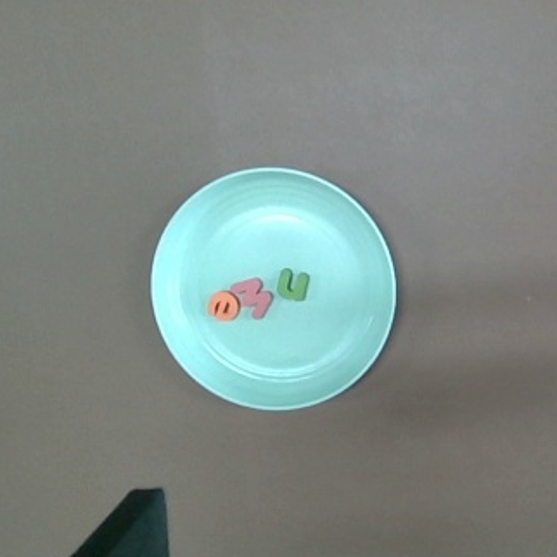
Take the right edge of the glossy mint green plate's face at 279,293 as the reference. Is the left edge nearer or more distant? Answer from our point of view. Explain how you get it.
Normal (right, down, forward): x=-0.22, y=0.11, z=-0.97
Result: More distant.
